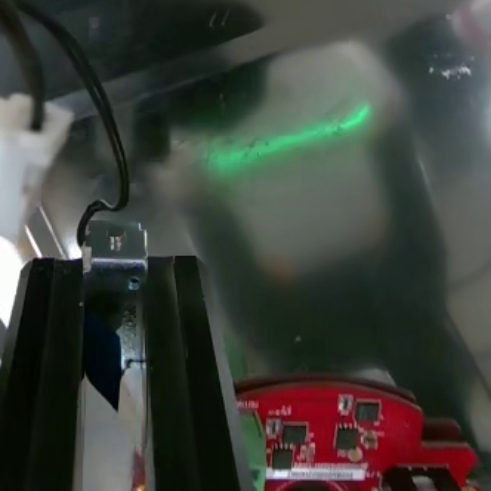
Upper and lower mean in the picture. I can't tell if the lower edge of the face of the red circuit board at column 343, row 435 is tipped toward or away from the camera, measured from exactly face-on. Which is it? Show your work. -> Normal (right, down, forward): (0.26, 0.47, -0.84)
Result: Away from the camera.
